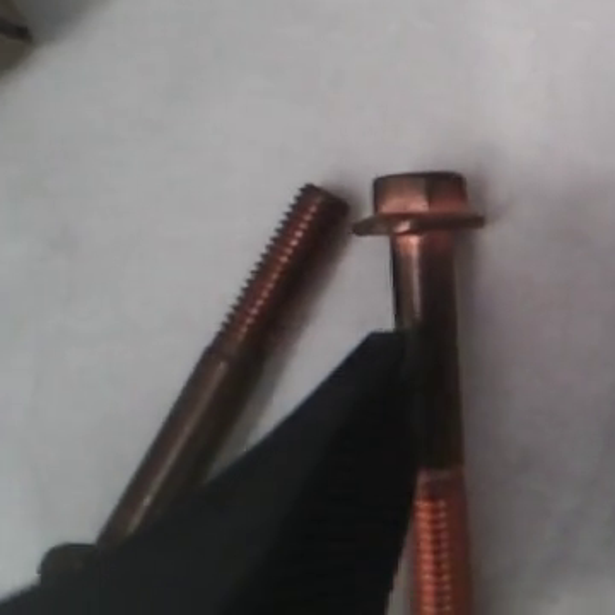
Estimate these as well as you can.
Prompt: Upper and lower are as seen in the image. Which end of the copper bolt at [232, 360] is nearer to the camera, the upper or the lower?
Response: the upper end

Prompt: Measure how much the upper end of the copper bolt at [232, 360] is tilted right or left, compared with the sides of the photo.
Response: 29 deg right

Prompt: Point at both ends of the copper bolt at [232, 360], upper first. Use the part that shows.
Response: [326, 192] and [122, 557]

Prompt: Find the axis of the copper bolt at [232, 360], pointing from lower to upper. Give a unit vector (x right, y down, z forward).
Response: [0.46, -0.89, -0.07]

